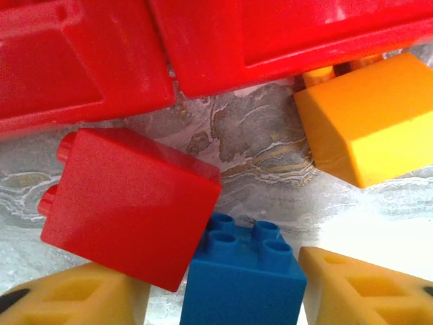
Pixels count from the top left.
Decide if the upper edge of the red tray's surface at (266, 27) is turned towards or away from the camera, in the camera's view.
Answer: towards
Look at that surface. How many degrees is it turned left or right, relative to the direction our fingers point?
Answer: right by 14°
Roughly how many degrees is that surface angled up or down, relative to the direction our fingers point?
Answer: down by 24°
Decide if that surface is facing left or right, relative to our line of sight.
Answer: right
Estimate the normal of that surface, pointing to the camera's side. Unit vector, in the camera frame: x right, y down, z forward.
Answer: x=0.21, y=0.74, z=-0.64
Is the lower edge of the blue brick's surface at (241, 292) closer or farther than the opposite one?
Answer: farther
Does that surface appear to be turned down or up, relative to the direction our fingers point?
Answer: up
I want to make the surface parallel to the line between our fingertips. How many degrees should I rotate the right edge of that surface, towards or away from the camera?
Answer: 0°
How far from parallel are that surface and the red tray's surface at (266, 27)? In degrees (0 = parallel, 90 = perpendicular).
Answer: 44°
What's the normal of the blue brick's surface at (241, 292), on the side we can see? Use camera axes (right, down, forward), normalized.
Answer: x=-0.02, y=0.12, z=-0.99
